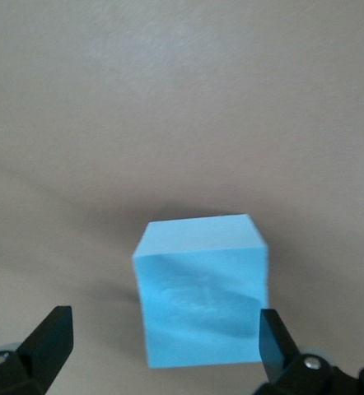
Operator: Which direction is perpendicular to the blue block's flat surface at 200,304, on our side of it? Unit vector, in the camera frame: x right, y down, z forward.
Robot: [-0.03, 0.17, -0.99]
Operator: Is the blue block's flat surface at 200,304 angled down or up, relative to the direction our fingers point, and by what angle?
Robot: down by 3 degrees
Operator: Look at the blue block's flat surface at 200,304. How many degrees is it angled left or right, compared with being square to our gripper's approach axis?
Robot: left by 1 degree
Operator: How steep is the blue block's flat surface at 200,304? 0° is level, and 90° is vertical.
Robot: 2 degrees
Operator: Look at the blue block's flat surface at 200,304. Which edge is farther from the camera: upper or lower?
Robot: the lower edge
